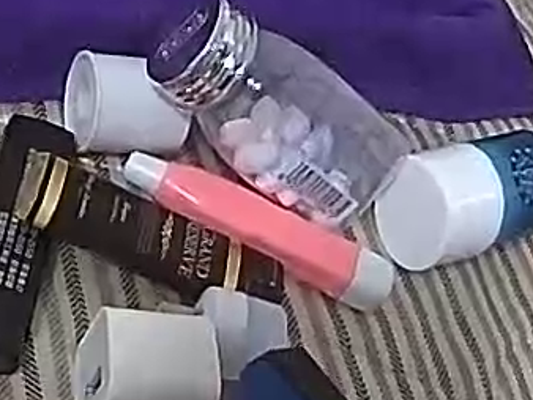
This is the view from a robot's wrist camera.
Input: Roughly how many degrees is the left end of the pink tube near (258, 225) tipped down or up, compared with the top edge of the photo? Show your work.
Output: Ends: left (125, 158); right (391, 291)
Result: up by 27°
